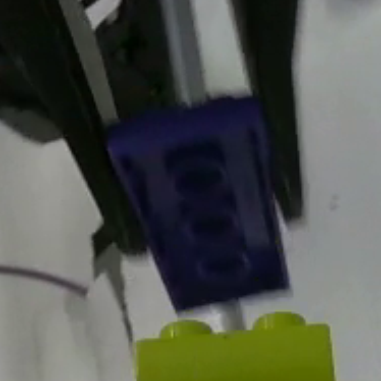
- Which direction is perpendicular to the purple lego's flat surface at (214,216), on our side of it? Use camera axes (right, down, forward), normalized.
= [0.10, 0.68, -0.72]
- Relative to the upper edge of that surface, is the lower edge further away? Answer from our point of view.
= Yes
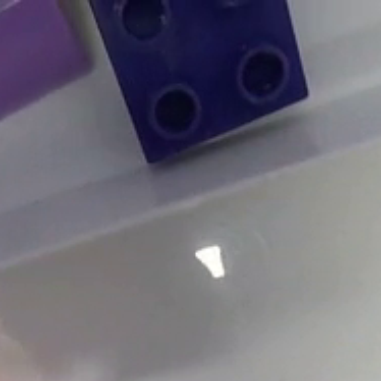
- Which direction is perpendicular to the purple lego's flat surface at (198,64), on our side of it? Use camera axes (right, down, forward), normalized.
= [0.20, 0.29, -0.94]
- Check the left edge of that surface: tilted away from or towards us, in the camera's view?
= Towards
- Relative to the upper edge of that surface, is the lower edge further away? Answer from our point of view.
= Yes
